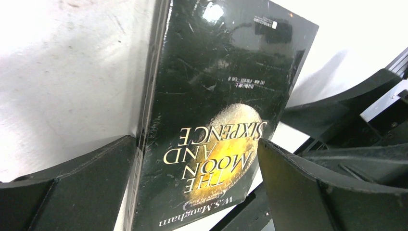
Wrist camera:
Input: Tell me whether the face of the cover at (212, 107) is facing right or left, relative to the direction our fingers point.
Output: Right
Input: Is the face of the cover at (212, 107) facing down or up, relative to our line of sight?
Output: Down
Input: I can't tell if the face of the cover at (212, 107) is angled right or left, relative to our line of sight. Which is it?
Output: Right
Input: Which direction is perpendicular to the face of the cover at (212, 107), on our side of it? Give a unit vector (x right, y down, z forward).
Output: [0.54, 0.41, -0.74]
